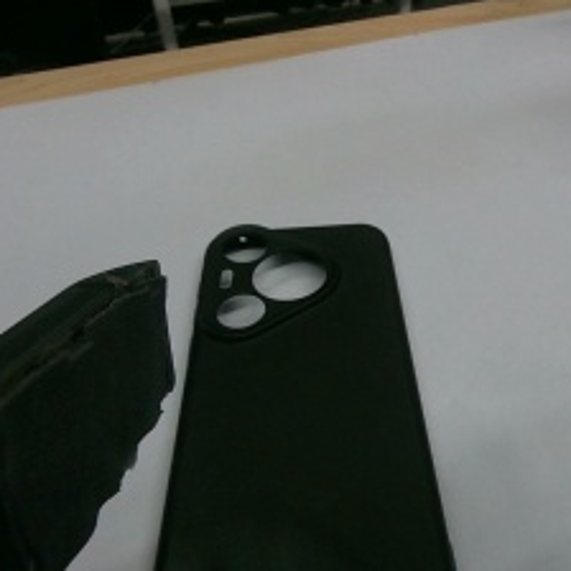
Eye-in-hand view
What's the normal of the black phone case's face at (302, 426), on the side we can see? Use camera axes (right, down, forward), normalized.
x=-0.09, y=-0.71, z=-0.70

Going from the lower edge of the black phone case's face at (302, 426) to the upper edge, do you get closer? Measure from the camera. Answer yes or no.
no

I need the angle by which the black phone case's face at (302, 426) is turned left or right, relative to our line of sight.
5° left

